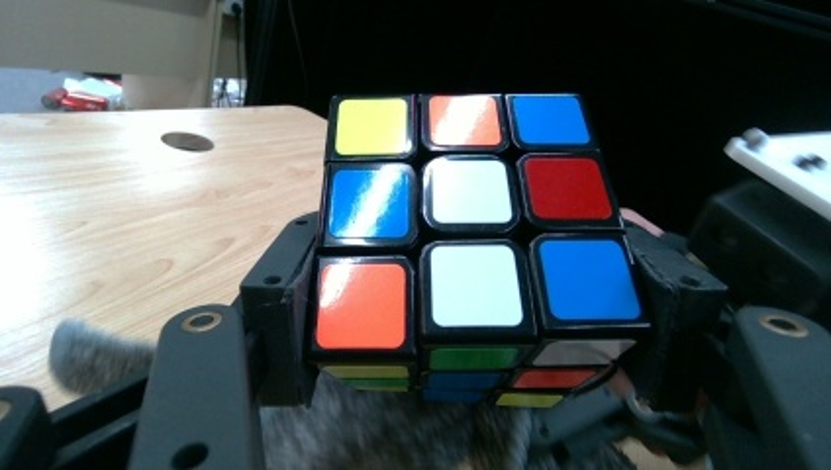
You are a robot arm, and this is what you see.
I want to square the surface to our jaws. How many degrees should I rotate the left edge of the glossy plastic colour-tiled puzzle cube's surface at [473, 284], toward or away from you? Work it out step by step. Normal (right, down, forward): x=-0.04, y=-0.45, z=-0.89
Line between the fingertips: x=1.00, y=0.00, z=0.00
Result: turn it toward me by 2°
